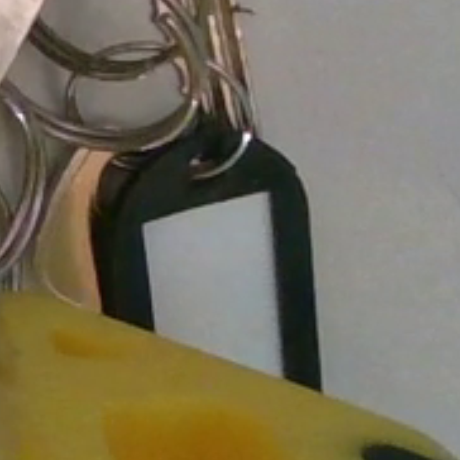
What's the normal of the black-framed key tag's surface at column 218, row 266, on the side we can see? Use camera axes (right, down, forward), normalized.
(0.49, 0.38, -0.79)
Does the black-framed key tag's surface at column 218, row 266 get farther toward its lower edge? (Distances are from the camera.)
yes
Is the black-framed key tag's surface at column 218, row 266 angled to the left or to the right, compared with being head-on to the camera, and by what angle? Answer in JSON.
{"direction": "right", "degrees": 31}
